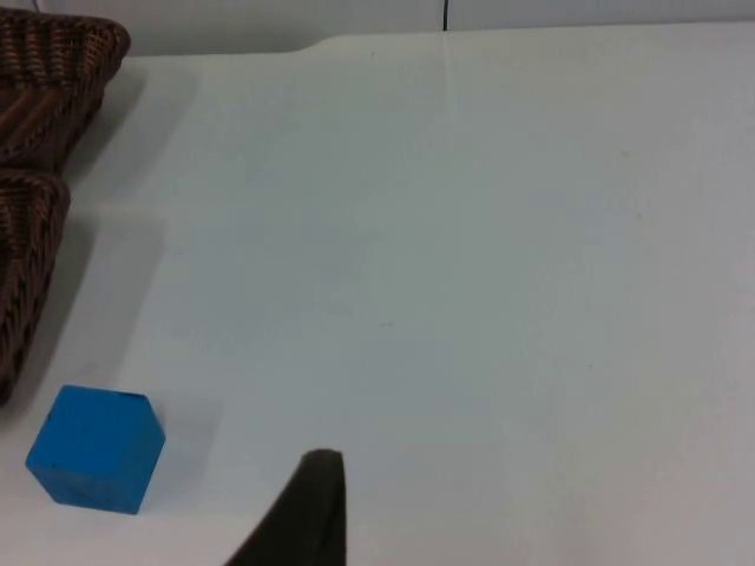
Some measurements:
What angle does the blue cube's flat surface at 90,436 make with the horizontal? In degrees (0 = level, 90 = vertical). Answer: 2°
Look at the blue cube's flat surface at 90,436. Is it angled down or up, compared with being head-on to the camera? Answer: up
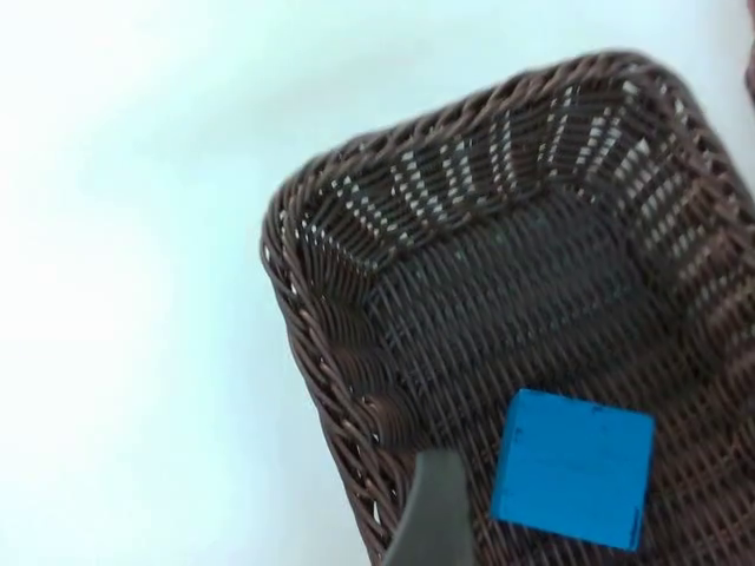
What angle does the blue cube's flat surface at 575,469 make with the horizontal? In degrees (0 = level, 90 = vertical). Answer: 3°
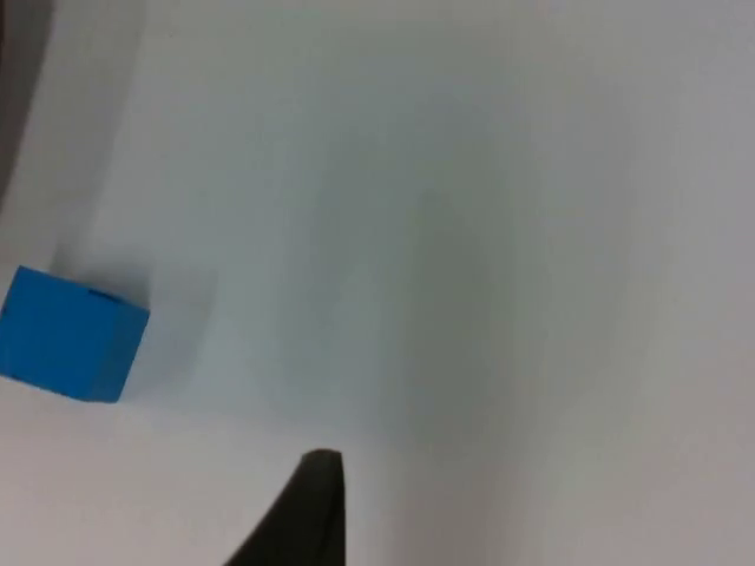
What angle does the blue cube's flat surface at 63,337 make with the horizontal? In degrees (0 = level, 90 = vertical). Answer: 1°
